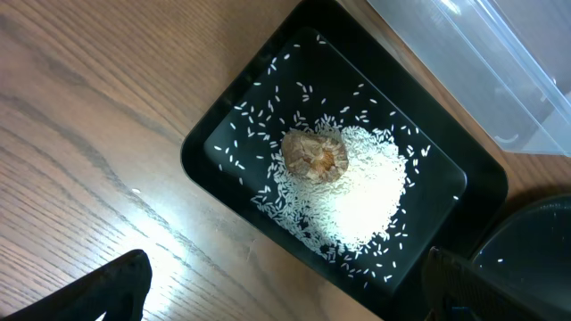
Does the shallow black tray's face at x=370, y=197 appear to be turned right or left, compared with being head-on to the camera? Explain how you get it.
Normal (right, down, forward): (0.22, 0.04, -0.98)
Result: right
